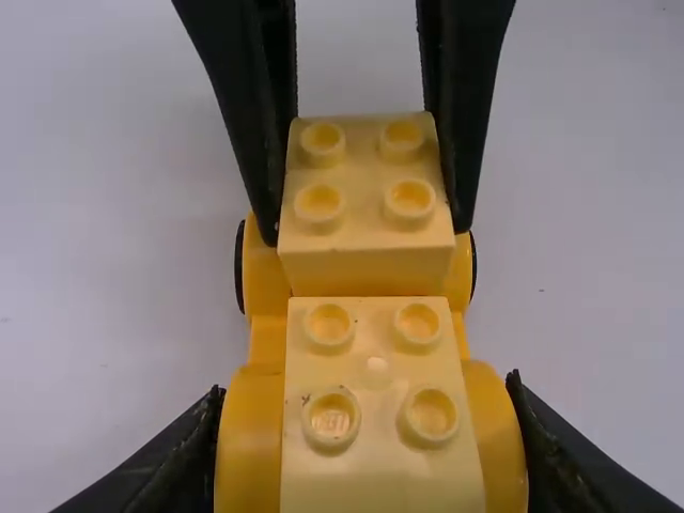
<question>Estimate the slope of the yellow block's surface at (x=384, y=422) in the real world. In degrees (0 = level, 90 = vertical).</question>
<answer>2°</answer>
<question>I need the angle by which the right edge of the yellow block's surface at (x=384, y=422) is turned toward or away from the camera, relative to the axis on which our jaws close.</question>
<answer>1° away</answer>
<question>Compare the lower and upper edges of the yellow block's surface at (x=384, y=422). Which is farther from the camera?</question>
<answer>upper</answer>
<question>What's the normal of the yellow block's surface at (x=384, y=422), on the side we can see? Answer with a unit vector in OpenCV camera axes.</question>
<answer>(-0.01, -0.61, -0.79)</answer>
